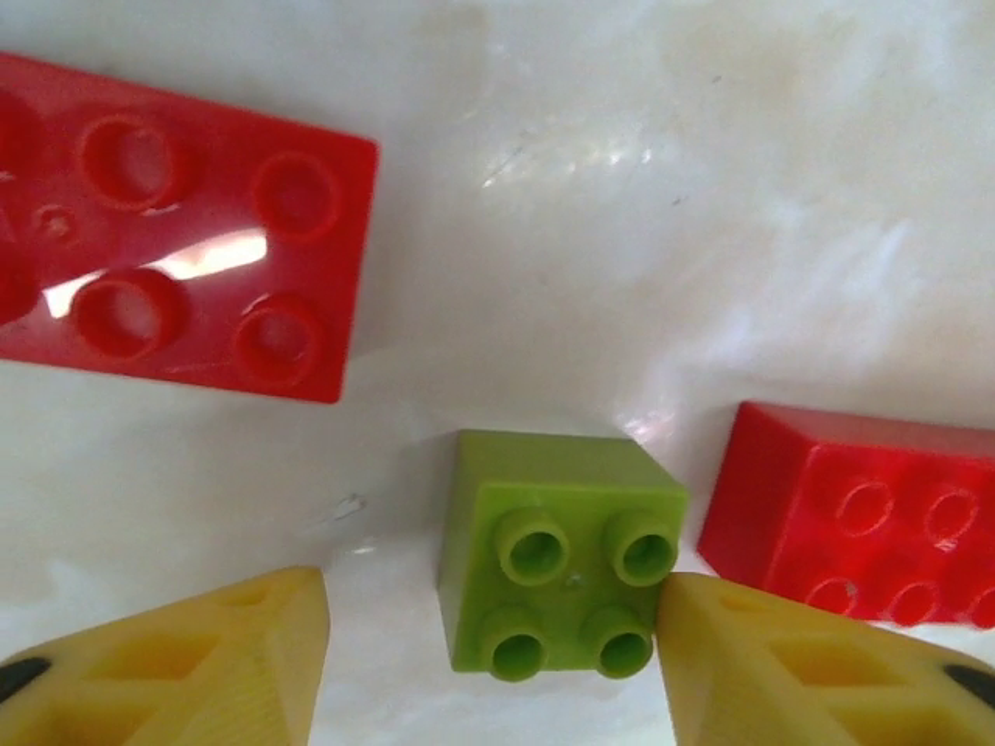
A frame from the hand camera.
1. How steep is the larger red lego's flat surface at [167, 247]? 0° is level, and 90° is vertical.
2 degrees
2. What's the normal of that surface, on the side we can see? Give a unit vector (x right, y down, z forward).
x=0.17, y=0.25, z=-0.95
